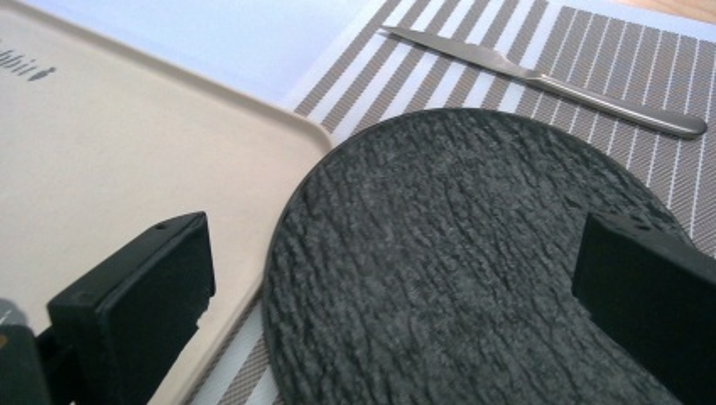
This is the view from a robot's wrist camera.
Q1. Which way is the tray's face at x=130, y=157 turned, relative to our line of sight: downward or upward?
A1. Up.

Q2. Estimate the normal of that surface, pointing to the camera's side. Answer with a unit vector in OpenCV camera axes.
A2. x=-0.03, y=-0.49, z=-0.87

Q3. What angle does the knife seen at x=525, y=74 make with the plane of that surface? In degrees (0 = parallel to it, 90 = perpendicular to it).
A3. 1 deg.

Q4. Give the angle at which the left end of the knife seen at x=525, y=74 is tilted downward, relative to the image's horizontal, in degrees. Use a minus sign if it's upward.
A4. -20

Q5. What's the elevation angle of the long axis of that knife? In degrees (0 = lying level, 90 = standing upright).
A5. 1 deg.

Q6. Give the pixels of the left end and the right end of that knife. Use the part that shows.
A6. x=383, y=24 and x=700, y=136

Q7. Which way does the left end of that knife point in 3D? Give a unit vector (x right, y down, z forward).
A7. x=-0.84, y=-0.45, z=0.31

